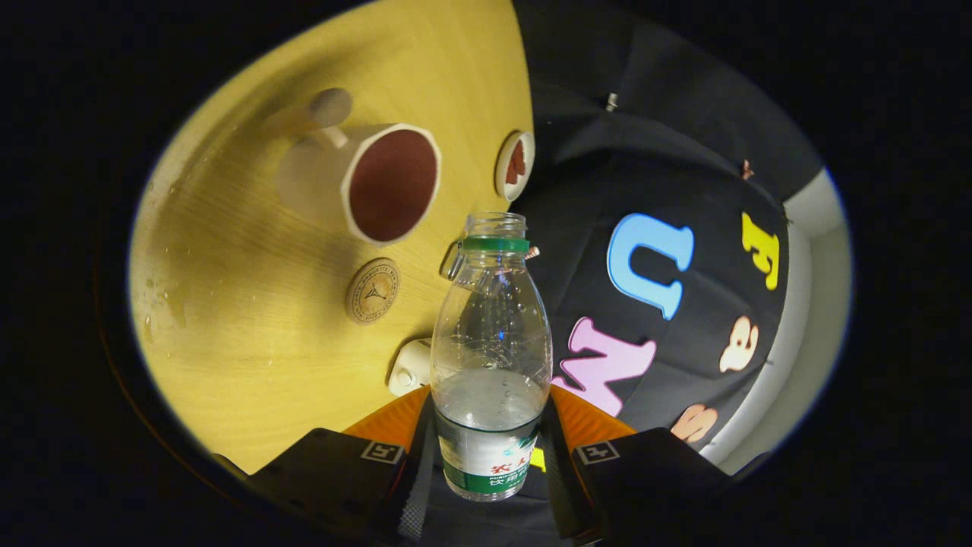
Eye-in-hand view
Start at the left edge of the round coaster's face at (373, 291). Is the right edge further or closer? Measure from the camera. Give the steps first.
Normal (right, down, forward): [0.92, 0.19, -0.33]
Result: further

